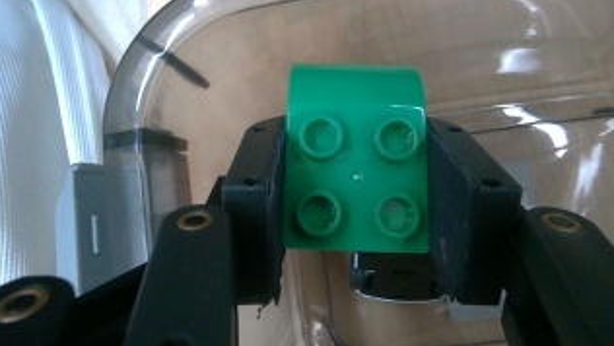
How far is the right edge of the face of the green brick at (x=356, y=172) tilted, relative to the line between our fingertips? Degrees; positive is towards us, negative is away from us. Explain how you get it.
Normal (right, down, forward): [-0.02, 0.09, -1.00]
Line between the fingertips: [1.00, 0.01, 0.00]
Result: 1
